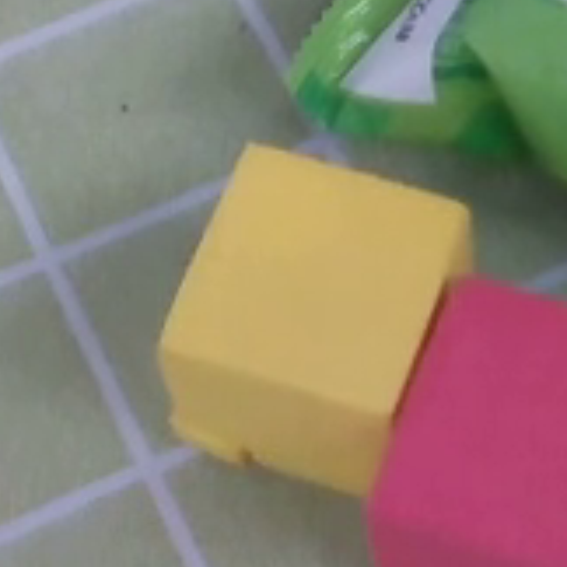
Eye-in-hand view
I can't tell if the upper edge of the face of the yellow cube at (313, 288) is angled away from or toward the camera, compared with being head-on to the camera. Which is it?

Away from the camera.

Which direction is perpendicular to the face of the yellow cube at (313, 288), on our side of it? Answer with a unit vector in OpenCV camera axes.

x=-0.10, y=-0.45, z=-0.89

